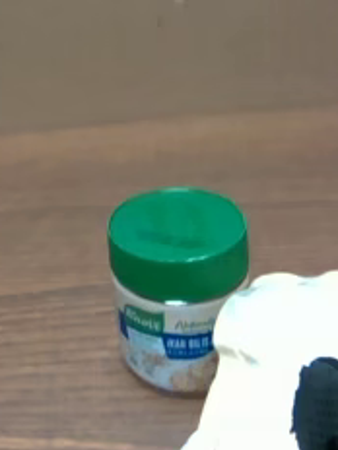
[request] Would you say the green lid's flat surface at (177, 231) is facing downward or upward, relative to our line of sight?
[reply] Upward
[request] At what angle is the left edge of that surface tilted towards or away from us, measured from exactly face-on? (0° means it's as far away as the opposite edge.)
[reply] 1° away from us
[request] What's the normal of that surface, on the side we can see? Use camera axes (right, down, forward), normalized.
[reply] [-0.02, -0.81, -0.59]
